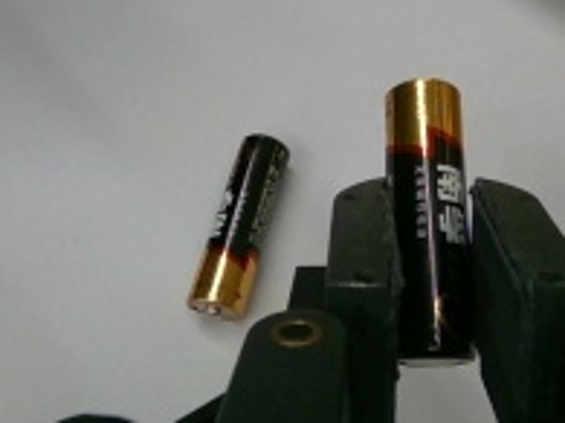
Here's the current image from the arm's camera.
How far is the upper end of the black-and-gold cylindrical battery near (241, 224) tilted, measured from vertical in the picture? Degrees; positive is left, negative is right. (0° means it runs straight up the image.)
-17
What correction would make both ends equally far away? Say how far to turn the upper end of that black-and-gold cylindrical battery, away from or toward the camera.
turn it toward the camera by 20°
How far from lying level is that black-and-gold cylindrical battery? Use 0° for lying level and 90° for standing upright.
3°
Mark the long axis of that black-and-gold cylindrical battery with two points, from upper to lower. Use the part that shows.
(268, 136) and (215, 315)
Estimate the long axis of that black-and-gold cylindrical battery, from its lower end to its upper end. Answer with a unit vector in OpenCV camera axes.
(0.24, -0.90, 0.37)
